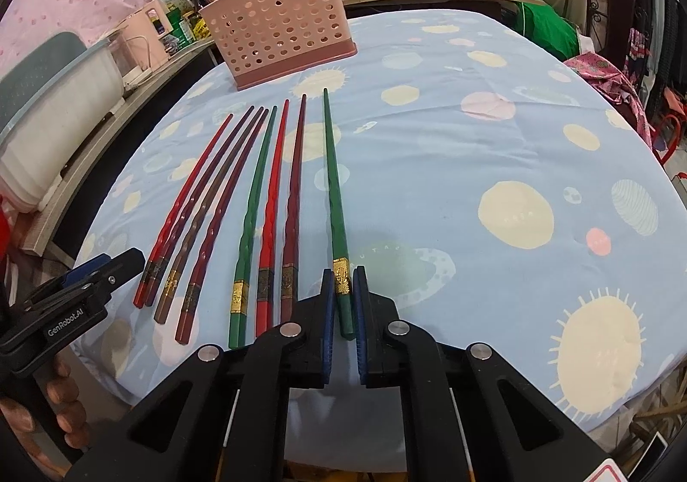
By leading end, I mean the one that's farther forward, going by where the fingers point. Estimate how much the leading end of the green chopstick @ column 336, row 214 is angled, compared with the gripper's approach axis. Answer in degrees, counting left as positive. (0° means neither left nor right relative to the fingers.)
6
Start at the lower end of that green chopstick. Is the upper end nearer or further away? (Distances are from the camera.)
further away
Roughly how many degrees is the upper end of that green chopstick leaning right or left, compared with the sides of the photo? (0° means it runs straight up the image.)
5 degrees left
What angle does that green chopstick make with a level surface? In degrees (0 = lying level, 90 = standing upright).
1 degree
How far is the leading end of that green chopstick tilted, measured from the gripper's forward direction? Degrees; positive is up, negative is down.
36
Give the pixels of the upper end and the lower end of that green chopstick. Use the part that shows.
column 325, row 88 and column 348, row 340
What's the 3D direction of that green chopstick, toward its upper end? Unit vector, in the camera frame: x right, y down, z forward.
(-0.09, -0.83, 0.55)
